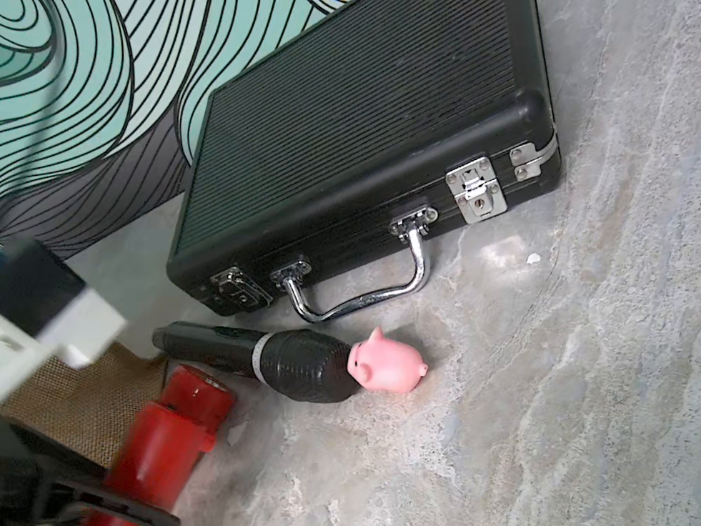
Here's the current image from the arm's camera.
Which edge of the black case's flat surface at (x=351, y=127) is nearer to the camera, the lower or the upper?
lower
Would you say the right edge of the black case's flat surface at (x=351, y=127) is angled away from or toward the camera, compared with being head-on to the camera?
toward
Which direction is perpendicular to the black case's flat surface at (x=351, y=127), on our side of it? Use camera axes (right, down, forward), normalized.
x=-0.54, y=-0.57, z=-0.62
